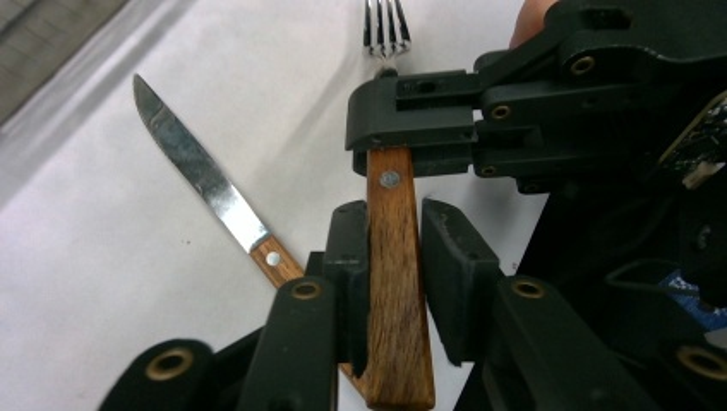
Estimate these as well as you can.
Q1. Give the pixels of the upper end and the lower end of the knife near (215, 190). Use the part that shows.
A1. (127, 81) and (291, 282)

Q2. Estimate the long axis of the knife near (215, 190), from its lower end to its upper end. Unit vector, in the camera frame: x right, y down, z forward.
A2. [-0.66, -0.74, 0.15]

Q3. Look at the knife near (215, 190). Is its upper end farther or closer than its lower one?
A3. Farther

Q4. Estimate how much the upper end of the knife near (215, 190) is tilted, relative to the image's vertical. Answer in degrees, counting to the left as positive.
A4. 39

